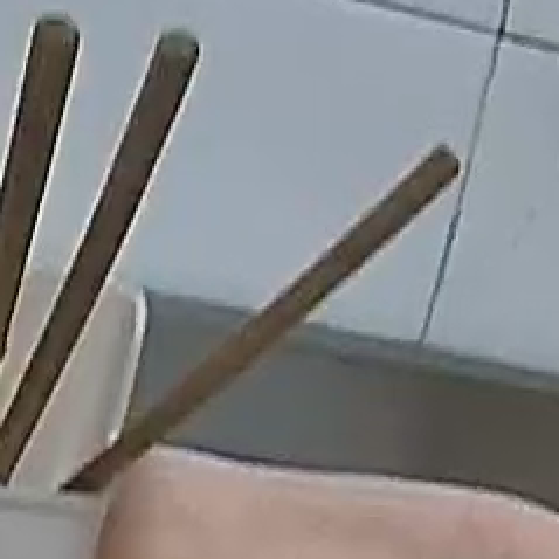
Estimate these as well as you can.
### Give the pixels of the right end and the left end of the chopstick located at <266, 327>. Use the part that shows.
<456, 154> and <70, 495>

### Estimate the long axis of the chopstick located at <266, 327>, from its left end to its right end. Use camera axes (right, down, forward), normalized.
[0.65, -0.57, -0.50]

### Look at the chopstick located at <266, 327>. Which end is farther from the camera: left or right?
left

